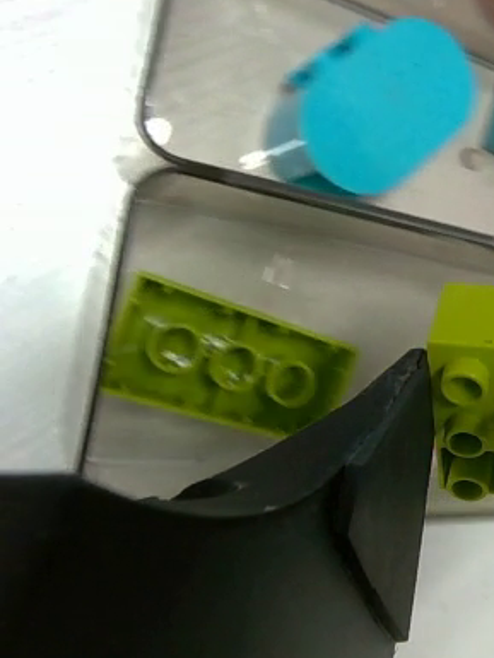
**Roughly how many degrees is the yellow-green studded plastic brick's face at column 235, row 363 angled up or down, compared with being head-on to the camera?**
3° down

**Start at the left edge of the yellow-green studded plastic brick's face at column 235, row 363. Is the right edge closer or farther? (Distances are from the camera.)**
Farther

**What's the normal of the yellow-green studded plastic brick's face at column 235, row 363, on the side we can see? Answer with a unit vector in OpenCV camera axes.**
(0.27, 0.02, -0.96)

